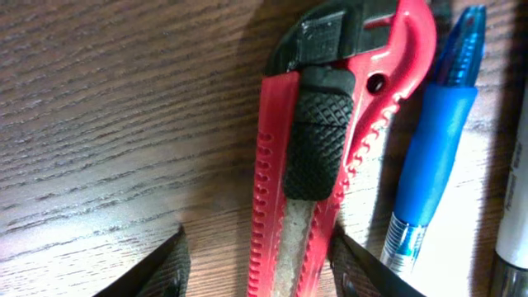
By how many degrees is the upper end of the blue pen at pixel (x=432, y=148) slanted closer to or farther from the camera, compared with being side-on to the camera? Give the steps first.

Ends: upper (x=480, y=5); lower (x=391, y=271)
Axis, lower to upper (right, down, forward): x=0.05, y=-0.91, z=-0.41
Result: 22 degrees closer to the camera

